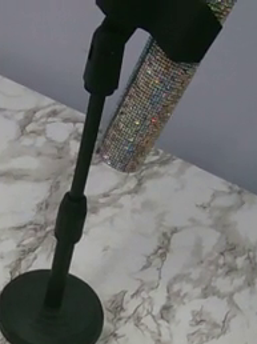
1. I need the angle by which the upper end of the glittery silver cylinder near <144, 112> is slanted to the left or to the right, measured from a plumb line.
9° to the right
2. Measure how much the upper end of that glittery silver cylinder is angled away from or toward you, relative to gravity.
2° away from me
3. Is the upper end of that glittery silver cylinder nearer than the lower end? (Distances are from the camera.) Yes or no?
yes
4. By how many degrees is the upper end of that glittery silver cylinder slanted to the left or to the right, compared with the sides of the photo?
25° to the right
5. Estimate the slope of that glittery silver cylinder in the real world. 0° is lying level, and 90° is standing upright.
81°
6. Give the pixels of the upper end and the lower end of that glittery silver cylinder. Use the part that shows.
<173, 50> and <117, 169>
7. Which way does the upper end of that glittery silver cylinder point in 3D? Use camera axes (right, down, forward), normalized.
[0.38, -0.78, -0.50]
